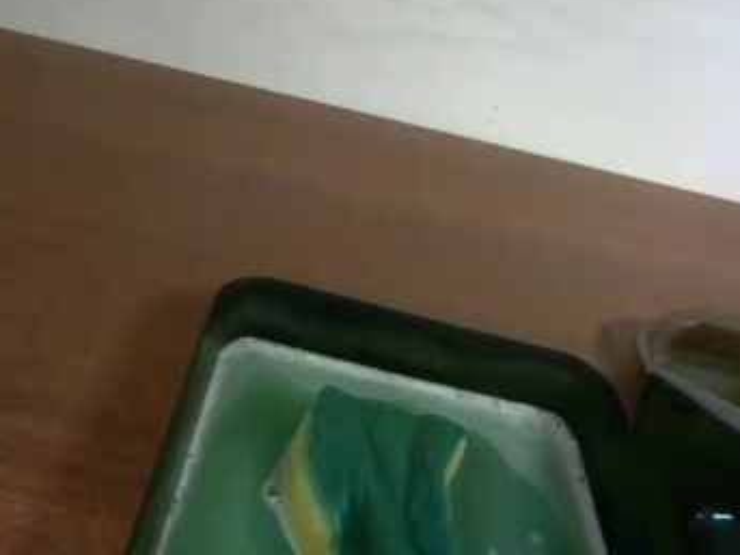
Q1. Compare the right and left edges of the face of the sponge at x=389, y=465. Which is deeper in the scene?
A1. right

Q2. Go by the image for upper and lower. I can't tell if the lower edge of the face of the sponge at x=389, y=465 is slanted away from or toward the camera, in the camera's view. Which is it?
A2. toward

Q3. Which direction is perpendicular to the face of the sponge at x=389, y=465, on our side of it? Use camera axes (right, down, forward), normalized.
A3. [0.23, -0.76, -0.61]

